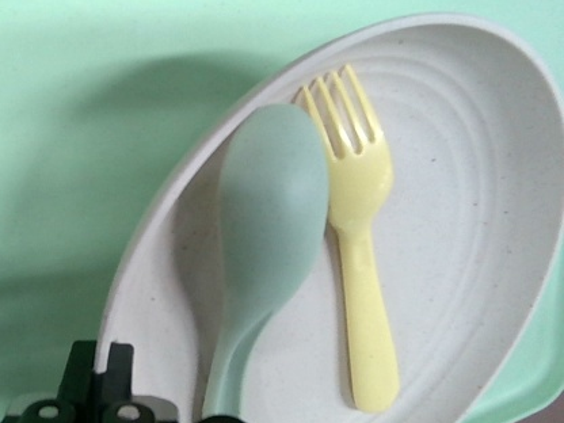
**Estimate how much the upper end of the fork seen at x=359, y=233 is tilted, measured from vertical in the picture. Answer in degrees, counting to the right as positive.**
-5

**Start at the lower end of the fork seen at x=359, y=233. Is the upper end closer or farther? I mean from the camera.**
closer

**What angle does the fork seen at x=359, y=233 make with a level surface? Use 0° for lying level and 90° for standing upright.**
7°

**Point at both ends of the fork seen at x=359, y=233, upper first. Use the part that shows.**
x=342, y=66 and x=376, y=411

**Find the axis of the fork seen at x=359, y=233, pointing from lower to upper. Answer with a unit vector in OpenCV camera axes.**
[-0.14, -0.84, -0.52]

